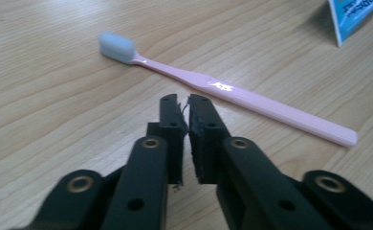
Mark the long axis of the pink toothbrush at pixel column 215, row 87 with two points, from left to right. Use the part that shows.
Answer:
column 97, row 44 and column 357, row 141
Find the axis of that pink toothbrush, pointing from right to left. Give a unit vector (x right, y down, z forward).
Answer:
(-0.93, -0.36, -0.03)
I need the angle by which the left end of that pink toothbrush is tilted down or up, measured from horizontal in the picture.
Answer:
Up by 20 degrees.
